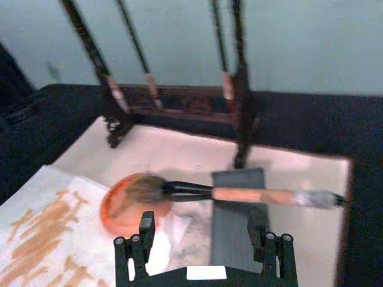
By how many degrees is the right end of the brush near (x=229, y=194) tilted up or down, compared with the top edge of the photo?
4° down
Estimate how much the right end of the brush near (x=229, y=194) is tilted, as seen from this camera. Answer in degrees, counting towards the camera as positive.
34
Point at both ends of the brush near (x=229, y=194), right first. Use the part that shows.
(x=345, y=201) and (x=130, y=187)
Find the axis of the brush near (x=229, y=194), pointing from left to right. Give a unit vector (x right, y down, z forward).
x=0.79, y=-0.07, z=-0.61
